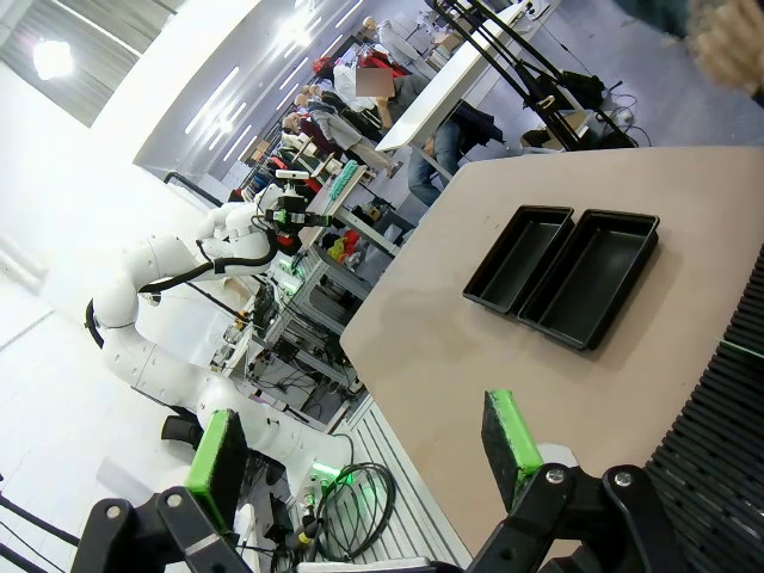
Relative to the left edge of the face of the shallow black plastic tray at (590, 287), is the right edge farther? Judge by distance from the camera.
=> No
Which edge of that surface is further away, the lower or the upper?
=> Upper
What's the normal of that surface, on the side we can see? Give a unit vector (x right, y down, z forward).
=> [-0.76, -0.54, -0.35]
